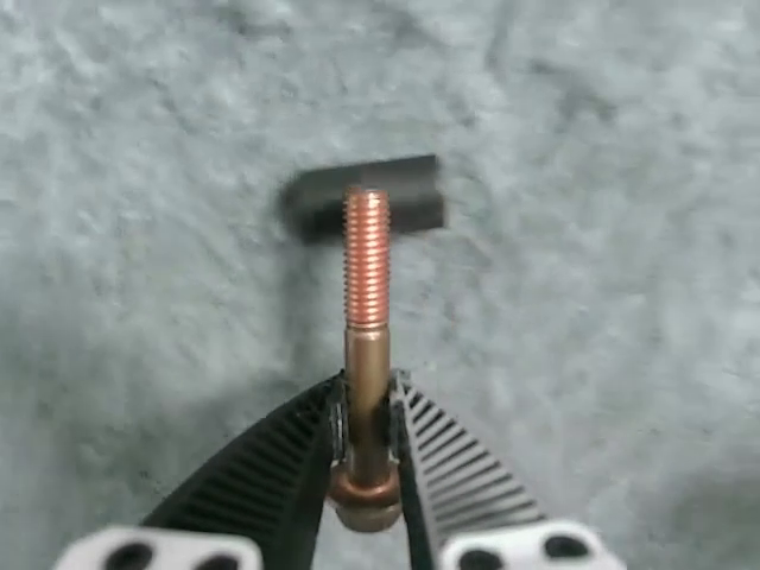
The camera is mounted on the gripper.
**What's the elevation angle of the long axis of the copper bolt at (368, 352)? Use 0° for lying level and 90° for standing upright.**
10°

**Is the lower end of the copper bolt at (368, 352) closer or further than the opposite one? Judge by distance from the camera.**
further

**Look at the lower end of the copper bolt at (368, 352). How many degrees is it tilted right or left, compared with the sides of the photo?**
0°

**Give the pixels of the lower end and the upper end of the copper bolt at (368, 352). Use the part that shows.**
(367, 531) and (370, 188)

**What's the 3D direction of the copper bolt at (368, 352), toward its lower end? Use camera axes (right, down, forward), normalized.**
(-0.01, 0.97, 0.23)

